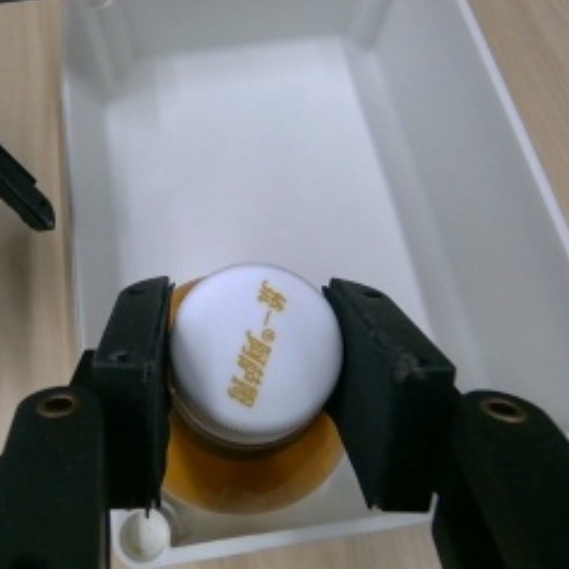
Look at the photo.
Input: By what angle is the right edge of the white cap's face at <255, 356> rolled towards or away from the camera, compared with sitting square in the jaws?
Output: 1 degree away from the camera
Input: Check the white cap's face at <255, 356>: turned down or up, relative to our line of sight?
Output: Up
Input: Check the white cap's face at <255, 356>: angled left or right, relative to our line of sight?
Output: Right
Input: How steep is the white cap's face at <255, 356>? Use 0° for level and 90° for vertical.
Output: 2 degrees
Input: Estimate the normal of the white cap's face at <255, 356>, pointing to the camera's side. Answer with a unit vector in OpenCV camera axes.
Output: (0.19, -0.34, -0.92)
